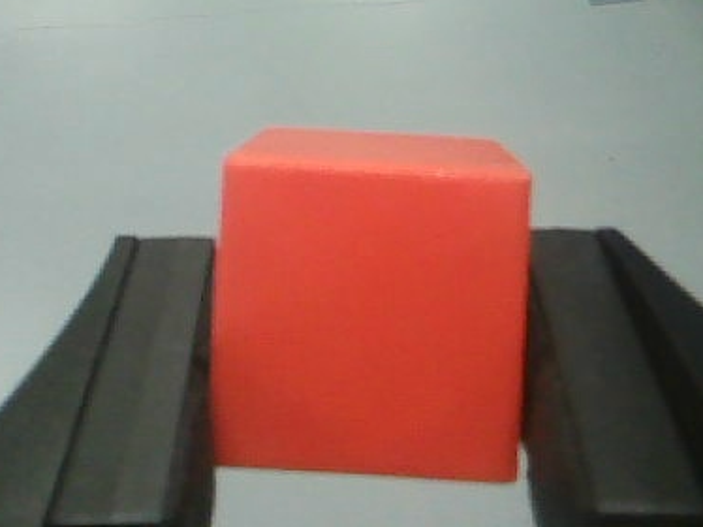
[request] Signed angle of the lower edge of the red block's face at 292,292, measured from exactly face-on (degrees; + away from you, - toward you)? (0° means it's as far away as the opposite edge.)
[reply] 25
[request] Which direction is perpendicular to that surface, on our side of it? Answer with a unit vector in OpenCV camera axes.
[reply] (-0.02, 0.40, -0.92)
